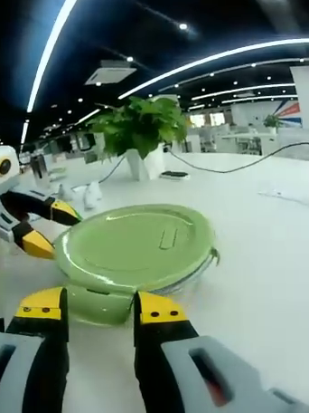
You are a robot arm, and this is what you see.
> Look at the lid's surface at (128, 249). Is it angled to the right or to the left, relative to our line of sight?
To the left
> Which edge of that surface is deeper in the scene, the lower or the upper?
The upper edge
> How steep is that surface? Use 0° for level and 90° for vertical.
1°
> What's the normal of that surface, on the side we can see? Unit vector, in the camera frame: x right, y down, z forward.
[-0.09, -0.93, -0.36]
